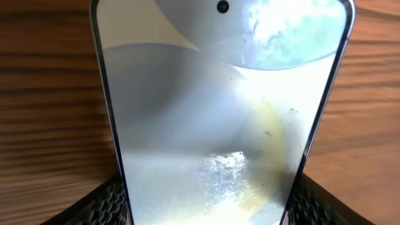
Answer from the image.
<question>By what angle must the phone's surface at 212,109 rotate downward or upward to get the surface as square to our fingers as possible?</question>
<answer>Turn it up by 4 degrees.</answer>
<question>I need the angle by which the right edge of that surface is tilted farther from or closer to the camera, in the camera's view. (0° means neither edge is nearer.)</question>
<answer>Farther by 4 degrees.</answer>
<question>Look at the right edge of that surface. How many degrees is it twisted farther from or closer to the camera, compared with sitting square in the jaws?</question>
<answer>0 degrees.</answer>
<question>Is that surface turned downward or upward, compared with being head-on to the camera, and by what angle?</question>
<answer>Down by 29 degrees.</answer>
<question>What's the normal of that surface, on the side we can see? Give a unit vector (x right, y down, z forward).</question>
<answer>[0.00, 0.50, -0.87]</answer>
